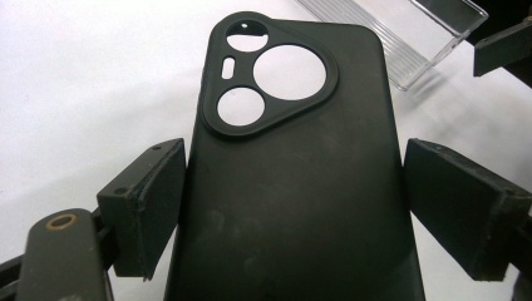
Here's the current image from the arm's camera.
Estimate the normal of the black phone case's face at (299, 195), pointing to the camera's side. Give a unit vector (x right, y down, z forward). (0.04, -0.35, -0.94)
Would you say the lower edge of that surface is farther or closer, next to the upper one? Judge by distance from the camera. closer
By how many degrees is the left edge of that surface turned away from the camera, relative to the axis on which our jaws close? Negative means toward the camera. -2
